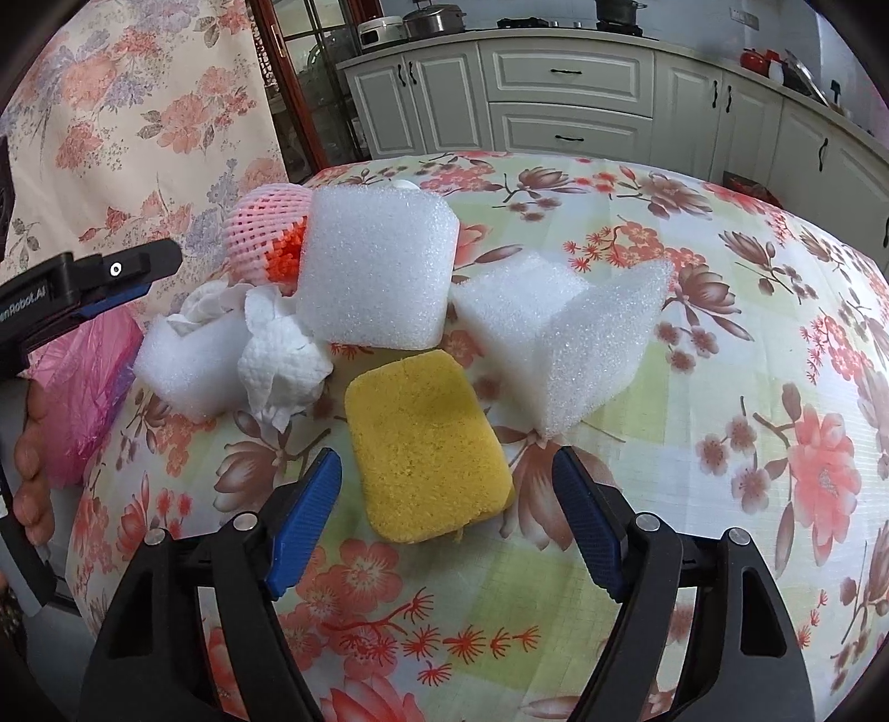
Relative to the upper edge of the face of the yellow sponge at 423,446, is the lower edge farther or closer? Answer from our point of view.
Closer
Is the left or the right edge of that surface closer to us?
Right
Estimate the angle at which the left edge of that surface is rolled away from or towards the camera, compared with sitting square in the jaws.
8° away
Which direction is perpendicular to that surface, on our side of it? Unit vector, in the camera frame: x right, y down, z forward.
[-0.15, -0.56, -0.82]
